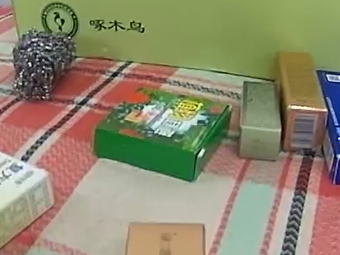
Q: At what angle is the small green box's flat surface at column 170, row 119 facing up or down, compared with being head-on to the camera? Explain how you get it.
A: Normal (right, down, forward): x=0.01, y=-0.86, z=-0.51
Result: up by 60°
